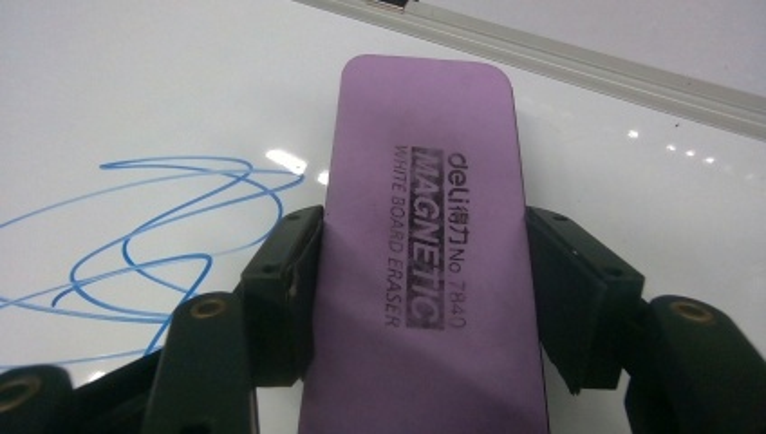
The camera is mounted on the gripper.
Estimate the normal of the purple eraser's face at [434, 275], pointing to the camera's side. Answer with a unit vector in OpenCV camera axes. (-0.05, -0.36, -0.93)
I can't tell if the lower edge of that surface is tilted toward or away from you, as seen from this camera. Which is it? toward
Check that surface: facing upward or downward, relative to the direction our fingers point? up
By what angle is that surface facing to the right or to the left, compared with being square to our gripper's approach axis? 5° left
